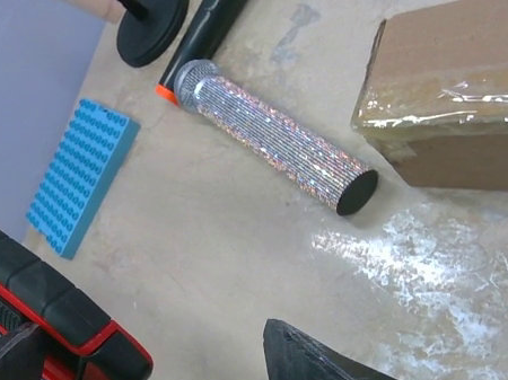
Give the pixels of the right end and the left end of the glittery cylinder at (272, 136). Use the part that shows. (367, 200) and (178, 73)
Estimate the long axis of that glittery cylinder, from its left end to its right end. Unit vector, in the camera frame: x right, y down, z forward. (0.61, 0.51, -0.61)
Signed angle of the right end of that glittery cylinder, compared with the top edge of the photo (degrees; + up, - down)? -34
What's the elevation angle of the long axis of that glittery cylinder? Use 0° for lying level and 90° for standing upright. 2 deg
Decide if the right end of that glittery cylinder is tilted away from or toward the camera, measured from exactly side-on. toward
